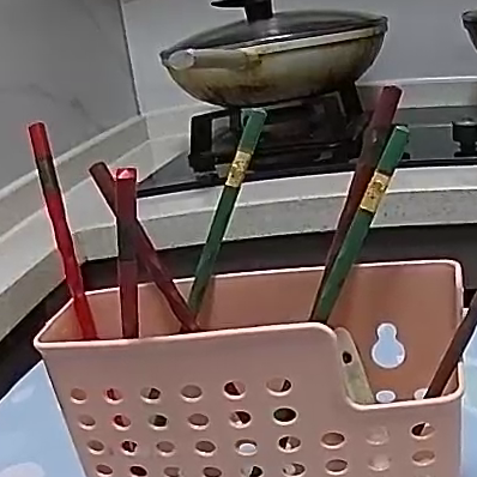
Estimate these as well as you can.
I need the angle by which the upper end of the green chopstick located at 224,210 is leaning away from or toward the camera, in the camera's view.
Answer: Toward the camera by 5°
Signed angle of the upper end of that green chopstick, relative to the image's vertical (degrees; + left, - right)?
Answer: -19
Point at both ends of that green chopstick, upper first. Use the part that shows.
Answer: 260,108 and 191,313
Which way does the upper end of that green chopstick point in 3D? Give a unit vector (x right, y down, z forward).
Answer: (0.30, -0.95, -0.12)
